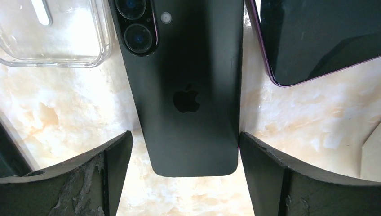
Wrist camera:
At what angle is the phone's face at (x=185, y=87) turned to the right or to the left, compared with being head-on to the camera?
Left by 3 deg.

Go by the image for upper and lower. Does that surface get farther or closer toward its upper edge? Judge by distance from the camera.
Closer.

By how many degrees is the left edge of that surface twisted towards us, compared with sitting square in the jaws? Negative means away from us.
-1

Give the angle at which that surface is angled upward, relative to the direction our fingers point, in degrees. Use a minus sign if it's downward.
17

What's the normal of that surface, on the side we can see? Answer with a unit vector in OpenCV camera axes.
(-0.02, 0.54, -0.84)

